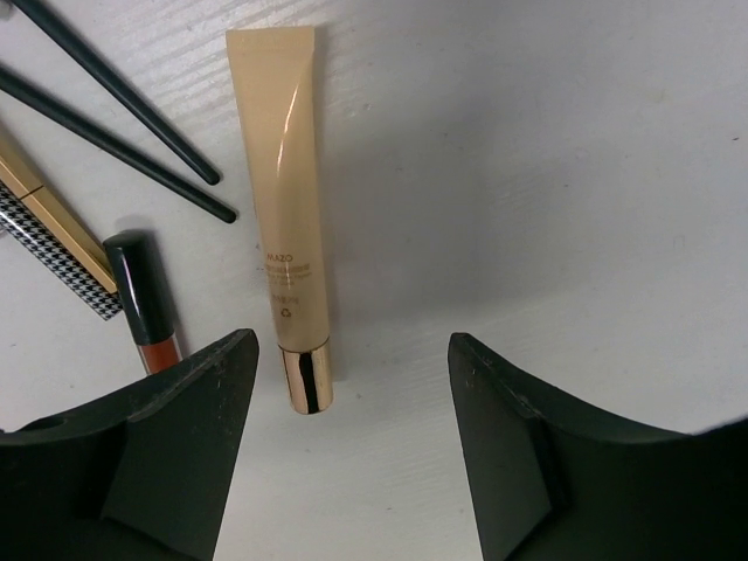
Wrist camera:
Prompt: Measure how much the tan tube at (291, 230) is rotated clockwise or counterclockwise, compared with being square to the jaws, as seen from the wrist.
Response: 3 degrees CCW

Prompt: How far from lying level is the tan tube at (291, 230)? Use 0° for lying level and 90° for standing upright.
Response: 5 degrees

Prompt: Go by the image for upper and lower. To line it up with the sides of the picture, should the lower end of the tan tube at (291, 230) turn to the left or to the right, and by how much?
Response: Turn it 6 degrees left

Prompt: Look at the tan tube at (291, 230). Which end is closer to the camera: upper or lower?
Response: Upper

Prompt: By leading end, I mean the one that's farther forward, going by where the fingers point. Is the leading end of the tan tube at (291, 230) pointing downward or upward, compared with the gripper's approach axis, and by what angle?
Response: 63 degrees up

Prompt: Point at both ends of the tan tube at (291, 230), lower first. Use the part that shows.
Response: (311, 412) and (269, 28)

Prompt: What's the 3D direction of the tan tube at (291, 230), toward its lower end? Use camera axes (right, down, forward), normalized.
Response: (0.03, 0.92, 0.39)

